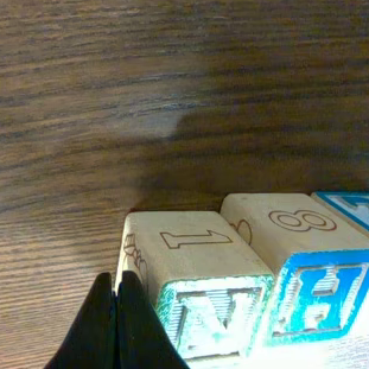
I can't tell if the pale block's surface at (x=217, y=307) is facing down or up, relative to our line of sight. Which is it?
down
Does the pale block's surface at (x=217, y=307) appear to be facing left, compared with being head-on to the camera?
nope
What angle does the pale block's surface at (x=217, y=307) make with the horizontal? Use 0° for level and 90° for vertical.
3°
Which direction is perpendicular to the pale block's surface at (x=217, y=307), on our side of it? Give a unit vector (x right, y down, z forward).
(0.37, 0.38, -0.85)
